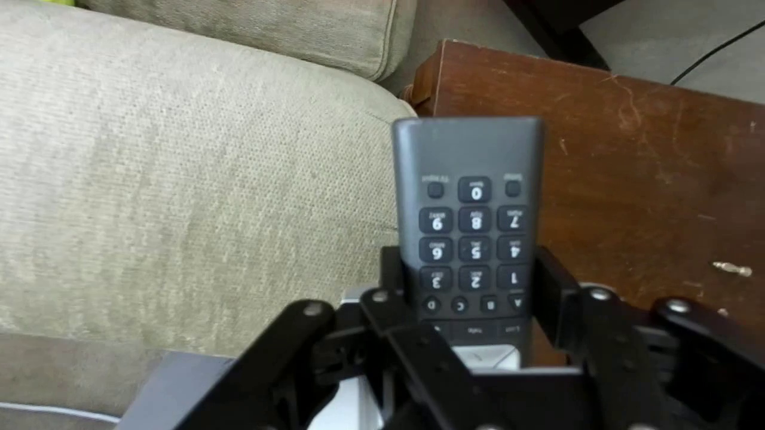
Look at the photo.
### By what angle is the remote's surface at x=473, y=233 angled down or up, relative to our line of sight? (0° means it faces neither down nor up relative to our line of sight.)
down by 13 degrees

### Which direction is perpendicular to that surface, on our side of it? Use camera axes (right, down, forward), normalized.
x=-0.04, y=0.19, z=-0.98

